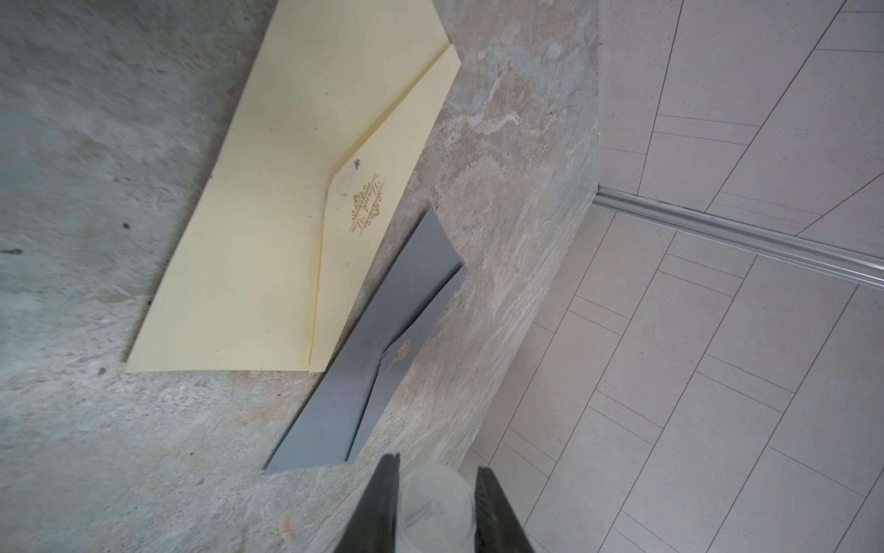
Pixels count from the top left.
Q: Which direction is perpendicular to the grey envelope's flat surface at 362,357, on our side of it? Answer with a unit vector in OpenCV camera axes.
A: x=0.77, y=0.38, z=-0.50
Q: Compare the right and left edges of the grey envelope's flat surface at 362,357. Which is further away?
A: Right.
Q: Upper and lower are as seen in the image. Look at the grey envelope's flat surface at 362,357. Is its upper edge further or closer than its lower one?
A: Closer.
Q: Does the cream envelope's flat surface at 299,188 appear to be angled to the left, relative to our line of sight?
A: No.
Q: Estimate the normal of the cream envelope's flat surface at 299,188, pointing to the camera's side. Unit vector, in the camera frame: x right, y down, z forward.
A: x=0.78, y=0.38, z=-0.50
